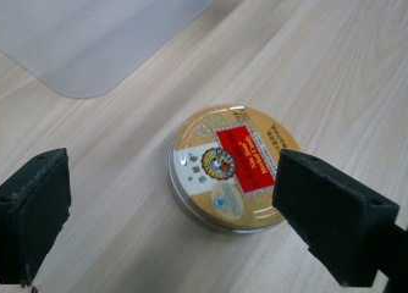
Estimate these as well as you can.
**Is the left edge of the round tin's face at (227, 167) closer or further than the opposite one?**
Closer.

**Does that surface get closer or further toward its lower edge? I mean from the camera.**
Closer.

